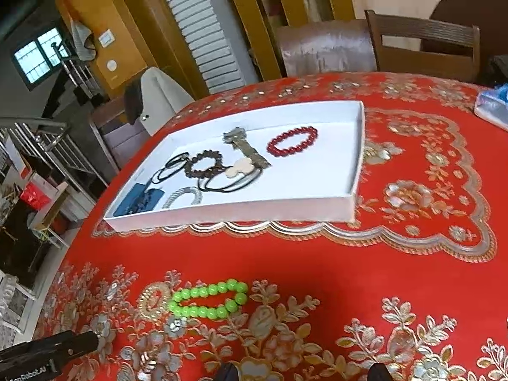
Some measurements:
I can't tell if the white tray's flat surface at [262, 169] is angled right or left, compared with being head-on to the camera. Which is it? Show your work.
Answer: Normal (right, down, forward): (-0.33, -0.74, -0.59)
Result: left
